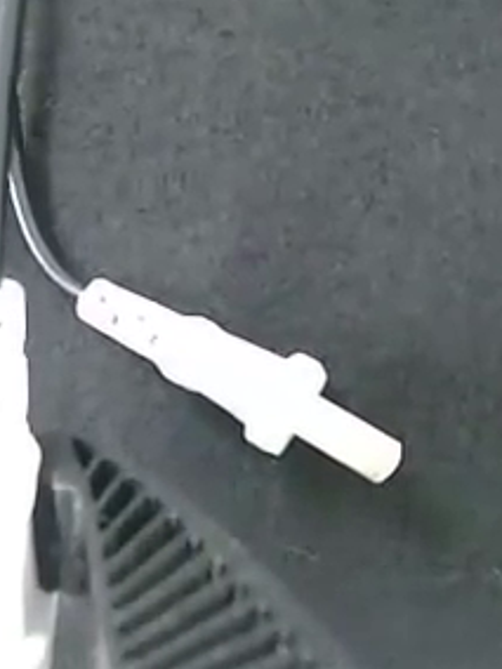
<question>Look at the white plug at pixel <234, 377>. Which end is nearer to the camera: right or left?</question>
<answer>right</answer>
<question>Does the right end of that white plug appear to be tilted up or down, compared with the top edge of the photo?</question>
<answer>down</answer>
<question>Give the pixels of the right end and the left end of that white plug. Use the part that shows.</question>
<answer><397, 467> and <81, 293></answer>
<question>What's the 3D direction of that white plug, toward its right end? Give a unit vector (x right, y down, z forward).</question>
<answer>(0.83, 0.44, -0.33)</answer>
